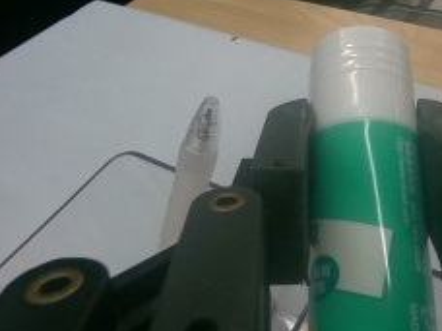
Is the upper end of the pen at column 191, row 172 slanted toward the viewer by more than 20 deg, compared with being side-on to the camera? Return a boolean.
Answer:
True
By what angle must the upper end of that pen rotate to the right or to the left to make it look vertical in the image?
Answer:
Turn it left by 20 deg.
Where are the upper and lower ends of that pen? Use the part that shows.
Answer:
column 217, row 98 and column 163, row 249
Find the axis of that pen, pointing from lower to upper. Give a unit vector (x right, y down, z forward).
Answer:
[0.29, -0.76, -0.58]
